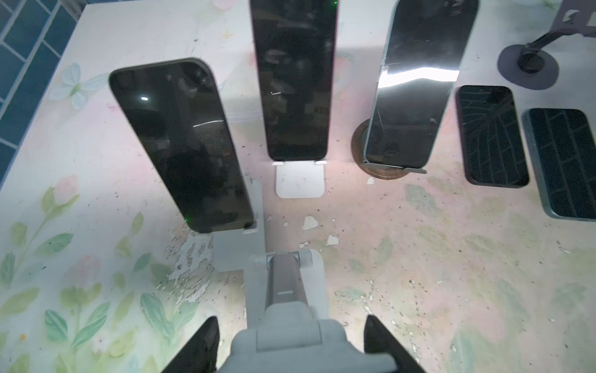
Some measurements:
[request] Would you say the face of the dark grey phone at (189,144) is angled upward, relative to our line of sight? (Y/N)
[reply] N
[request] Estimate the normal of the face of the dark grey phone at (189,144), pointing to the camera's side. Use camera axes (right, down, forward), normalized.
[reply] [0.06, 0.61, -0.79]
